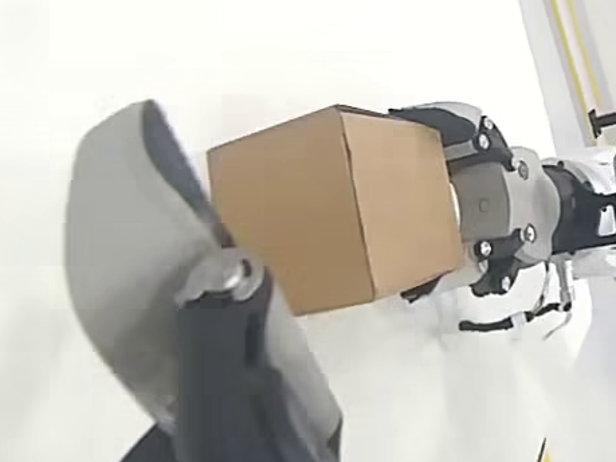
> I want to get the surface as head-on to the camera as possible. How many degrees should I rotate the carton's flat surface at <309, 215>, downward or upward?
turn it upward by 7 degrees
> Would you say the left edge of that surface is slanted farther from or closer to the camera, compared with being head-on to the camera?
farther from the camera
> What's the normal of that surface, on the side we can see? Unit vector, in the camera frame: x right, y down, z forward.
x=-0.53, y=0.13, z=-0.84
